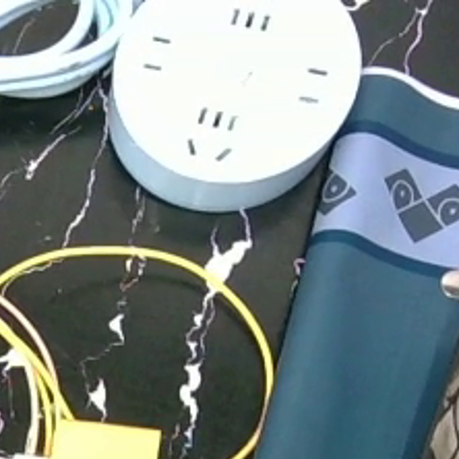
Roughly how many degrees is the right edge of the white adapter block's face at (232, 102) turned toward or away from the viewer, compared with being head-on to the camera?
9° away from the viewer
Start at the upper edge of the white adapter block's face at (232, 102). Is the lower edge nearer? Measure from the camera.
yes
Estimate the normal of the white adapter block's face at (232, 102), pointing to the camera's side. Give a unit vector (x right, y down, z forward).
[0.16, -0.38, -0.91]
